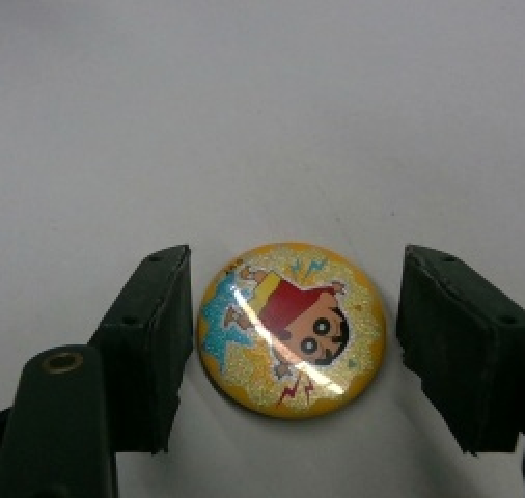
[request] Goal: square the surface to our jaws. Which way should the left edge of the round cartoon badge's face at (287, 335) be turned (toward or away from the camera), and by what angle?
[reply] Turn it 1° toward the camera.
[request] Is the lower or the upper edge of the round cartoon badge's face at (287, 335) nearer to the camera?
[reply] Lower.
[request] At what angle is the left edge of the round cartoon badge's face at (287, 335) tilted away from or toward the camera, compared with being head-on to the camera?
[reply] 3° toward.
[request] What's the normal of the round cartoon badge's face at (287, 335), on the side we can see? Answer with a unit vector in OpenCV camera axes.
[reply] x=-0.01, y=-0.51, z=-0.86
